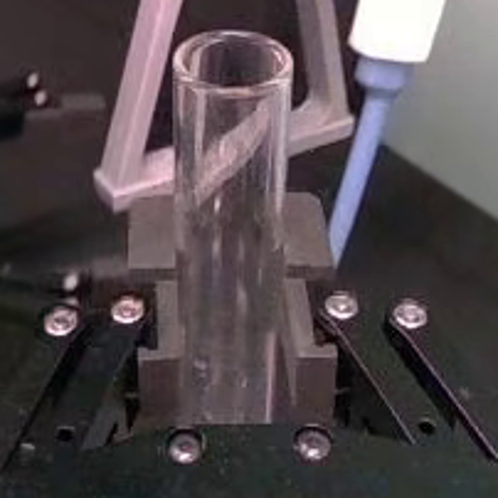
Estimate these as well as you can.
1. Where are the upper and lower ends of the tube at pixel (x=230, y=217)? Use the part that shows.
(x=226, y=32) and (x=234, y=423)
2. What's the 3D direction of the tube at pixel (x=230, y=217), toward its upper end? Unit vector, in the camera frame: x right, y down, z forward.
(0.00, -0.85, -0.53)
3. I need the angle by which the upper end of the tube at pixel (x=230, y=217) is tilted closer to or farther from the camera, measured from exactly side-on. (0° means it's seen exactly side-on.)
Closer by 31°
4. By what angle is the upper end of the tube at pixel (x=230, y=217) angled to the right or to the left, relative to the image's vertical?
Left by 1°
